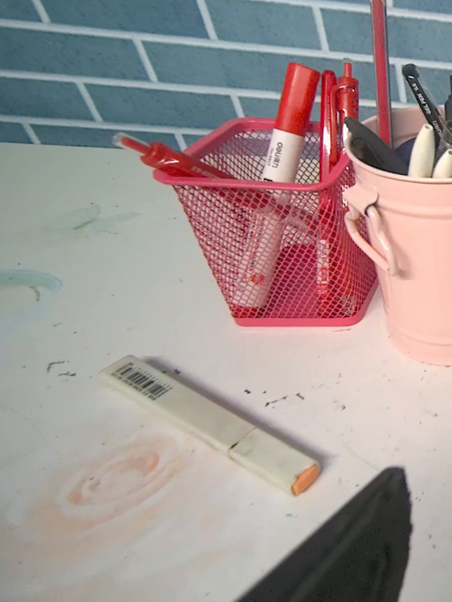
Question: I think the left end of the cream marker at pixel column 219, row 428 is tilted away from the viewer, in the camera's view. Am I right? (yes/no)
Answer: yes

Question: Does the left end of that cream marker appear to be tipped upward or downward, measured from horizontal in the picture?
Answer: up

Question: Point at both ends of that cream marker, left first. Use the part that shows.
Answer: column 110, row 364 and column 312, row 483

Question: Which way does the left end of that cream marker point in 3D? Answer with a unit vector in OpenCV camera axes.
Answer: (-0.54, -0.35, 0.76)

